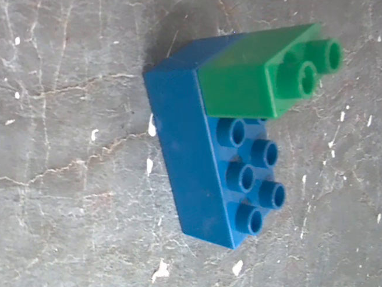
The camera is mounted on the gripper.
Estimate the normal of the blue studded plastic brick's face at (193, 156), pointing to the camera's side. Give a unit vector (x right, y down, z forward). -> x=-0.50, y=0.44, z=-0.75
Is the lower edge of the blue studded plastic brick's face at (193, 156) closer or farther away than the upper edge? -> Farther away.
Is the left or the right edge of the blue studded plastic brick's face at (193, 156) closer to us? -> The right edge.
